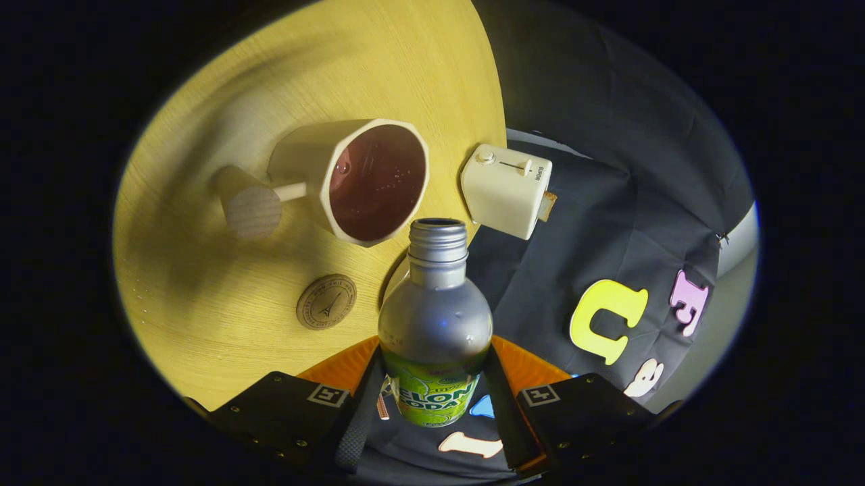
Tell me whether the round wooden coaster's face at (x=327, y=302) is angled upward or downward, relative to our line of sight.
downward
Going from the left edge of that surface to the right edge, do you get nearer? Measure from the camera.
no
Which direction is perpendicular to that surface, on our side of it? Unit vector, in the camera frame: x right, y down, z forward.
x=0.83, y=0.31, z=-0.47
